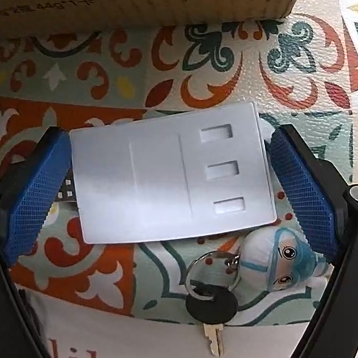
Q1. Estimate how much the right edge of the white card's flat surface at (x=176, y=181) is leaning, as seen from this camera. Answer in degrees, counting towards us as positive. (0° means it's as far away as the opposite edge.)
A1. 7

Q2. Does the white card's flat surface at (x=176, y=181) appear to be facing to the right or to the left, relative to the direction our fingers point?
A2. left

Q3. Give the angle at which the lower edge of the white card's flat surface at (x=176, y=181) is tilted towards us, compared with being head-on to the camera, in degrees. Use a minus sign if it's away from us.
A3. -5

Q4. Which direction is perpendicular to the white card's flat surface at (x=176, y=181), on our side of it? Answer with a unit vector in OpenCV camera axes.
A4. [-0.11, 0.09, -0.99]

